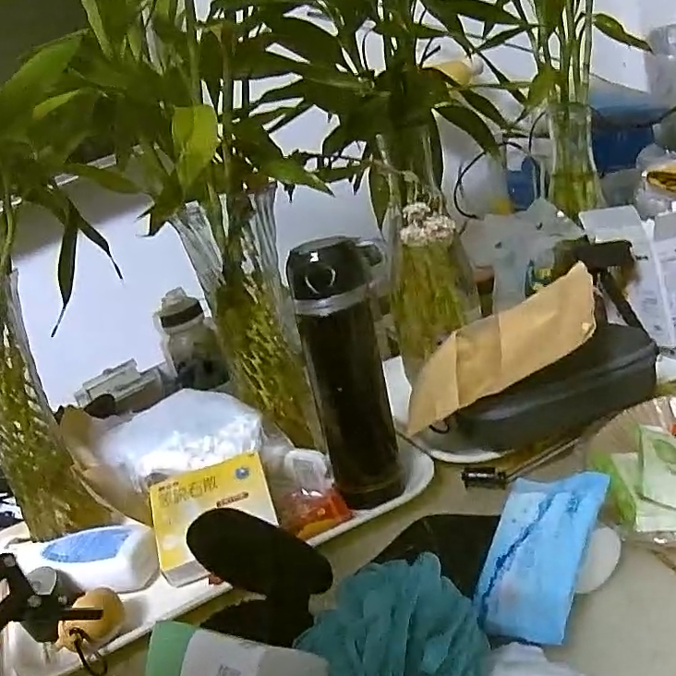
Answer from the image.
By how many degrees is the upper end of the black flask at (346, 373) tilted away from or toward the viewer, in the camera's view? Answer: 21° toward the viewer
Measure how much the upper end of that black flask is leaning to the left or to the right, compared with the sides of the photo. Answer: 13° to the left
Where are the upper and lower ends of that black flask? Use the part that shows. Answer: (318, 239) and (377, 506)
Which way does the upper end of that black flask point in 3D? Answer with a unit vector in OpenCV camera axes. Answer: x=-0.21, y=-0.93, z=-0.30
